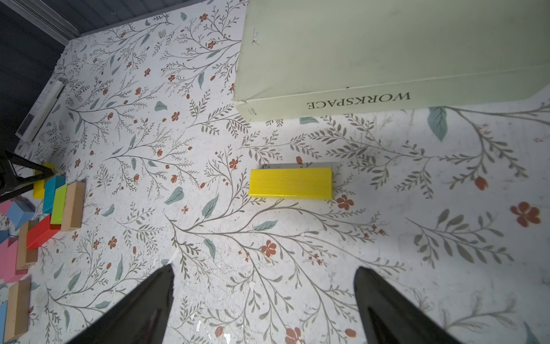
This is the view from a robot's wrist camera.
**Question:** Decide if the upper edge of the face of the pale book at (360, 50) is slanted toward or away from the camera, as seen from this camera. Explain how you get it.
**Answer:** Normal (right, down, forward): (-0.30, -0.25, -0.92)
Result: Away.

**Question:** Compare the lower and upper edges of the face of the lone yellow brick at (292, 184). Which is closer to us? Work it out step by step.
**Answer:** Normal (right, down, forward): (-0.30, -0.28, -0.91)
Result: Lower.

